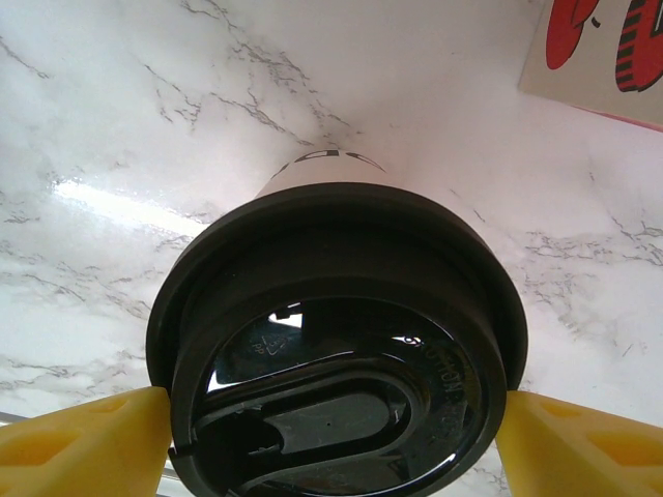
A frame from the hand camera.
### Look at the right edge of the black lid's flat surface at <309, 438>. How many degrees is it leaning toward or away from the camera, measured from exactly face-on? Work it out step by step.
Normal (right, down, forward): (0.04, 0.41, -0.91)
Result: 0°.

